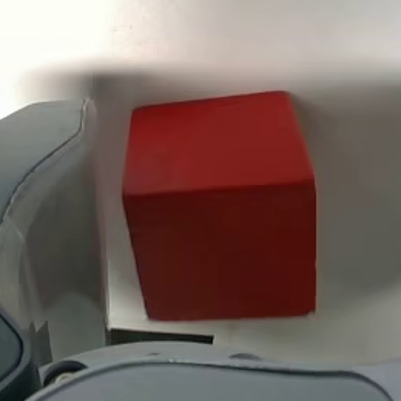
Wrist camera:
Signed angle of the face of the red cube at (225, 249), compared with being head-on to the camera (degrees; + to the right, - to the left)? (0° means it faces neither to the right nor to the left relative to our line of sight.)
5

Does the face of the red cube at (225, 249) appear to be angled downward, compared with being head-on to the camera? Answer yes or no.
Yes.

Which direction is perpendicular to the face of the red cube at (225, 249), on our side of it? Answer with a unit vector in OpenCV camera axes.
(0.03, 0.56, -0.83)

